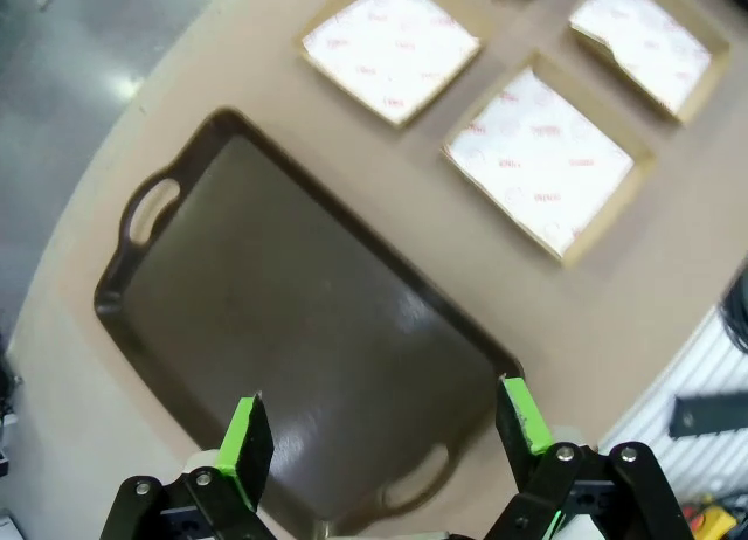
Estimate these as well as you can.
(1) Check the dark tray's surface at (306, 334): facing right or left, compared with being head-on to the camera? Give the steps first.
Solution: Normal (right, down, forward): x=-0.20, y=0.02, z=-0.98
Result: left
